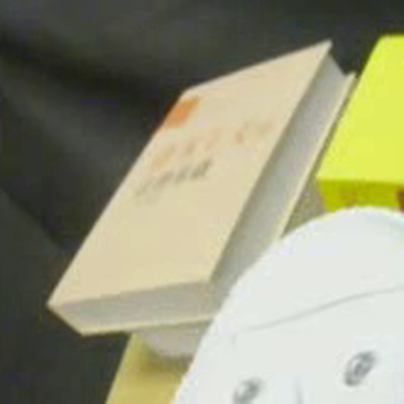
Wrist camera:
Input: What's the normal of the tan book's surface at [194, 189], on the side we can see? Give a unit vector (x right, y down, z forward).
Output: [-0.59, -0.67, -0.45]
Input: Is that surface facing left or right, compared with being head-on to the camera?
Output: left
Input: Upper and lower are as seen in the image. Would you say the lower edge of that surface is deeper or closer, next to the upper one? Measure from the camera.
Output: closer
